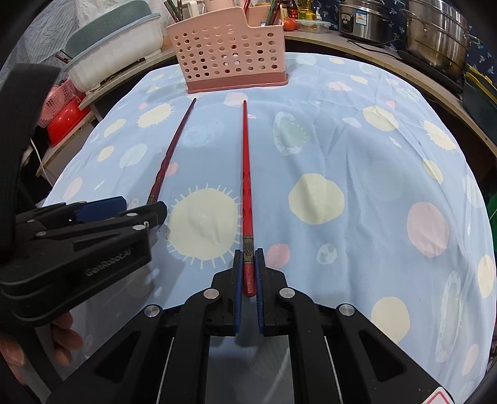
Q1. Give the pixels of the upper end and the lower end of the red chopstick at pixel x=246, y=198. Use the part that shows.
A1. x=244, y=100 and x=249, y=296

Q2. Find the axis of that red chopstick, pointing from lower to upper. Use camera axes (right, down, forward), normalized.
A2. x=-0.03, y=-0.82, z=0.58

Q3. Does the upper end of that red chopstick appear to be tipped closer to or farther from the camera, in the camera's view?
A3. Farther.

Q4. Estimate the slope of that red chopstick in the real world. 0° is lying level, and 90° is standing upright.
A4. 2 deg.

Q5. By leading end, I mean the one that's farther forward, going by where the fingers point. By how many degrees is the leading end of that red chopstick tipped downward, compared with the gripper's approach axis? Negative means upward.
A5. -42

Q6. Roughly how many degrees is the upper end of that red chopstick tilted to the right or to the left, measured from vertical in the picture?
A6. Left by 1 deg.

